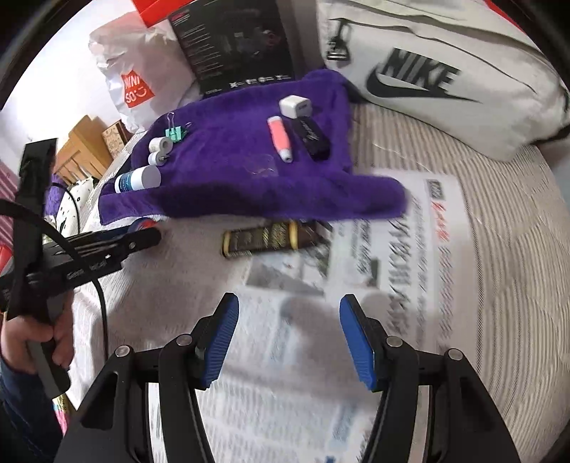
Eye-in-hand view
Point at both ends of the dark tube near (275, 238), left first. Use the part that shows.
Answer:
(220, 245) and (330, 230)
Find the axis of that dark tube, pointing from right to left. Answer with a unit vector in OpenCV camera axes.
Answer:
x=-0.98, y=0.14, z=0.16
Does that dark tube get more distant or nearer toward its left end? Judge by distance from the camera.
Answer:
More distant.
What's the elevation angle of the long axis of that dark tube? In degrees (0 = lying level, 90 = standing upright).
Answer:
1°.
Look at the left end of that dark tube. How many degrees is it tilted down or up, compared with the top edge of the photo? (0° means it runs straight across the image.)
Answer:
Down by 8°.
